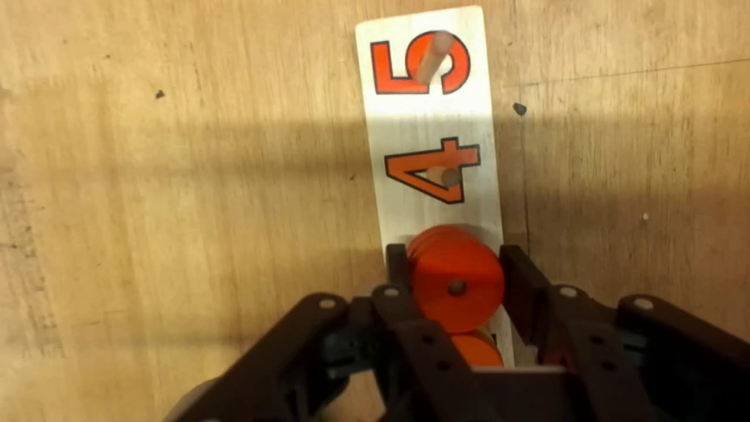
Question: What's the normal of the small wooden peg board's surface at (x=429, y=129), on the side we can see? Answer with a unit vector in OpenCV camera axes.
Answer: [-0.02, 0.13, -0.99]

